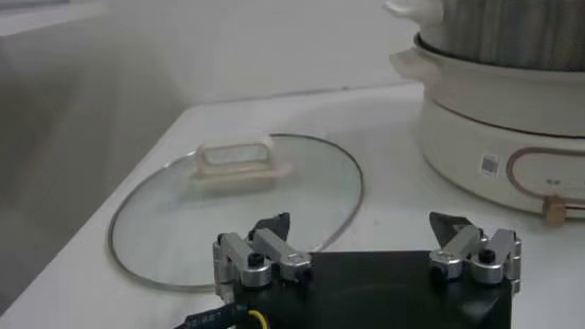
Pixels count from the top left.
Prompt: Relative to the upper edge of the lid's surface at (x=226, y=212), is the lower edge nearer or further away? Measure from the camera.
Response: Nearer

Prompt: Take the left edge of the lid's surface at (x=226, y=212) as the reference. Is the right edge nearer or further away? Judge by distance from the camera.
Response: Nearer

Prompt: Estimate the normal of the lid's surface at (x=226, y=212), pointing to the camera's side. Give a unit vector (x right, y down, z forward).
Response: x=-0.15, y=-0.85, z=-0.50

